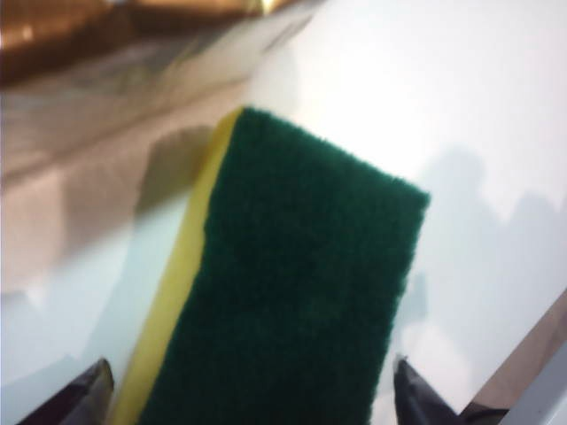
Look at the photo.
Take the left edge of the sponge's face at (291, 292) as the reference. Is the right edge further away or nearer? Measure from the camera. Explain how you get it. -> Normal (right, down, forward): x=0.43, y=0.01, z=-0.90
Result: Further away.
